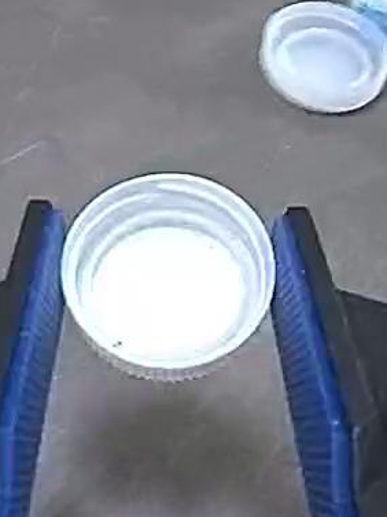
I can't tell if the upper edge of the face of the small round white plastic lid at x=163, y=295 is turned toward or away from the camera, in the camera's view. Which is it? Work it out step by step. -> Normal (right, down, forward): x=0.14, y=-0.34, z=-0.93
Result: Away.
